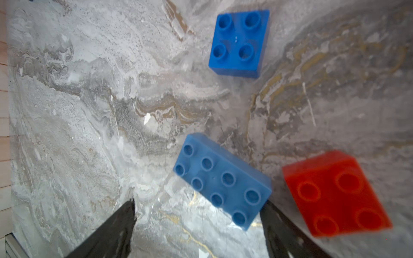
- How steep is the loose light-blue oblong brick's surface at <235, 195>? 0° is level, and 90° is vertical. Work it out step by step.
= Normal (right, down, forward): (-0.40, 0.06, -0.92)
Up: (-0.40, 0.05, -0.92)
Result: 1 degree.
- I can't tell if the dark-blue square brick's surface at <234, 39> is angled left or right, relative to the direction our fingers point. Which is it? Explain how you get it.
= Normal (right, down, forward): (-0.40, 0.07, -0.91)
Fingers: (-0.04, -0.46, 0.89)
Result: Left.
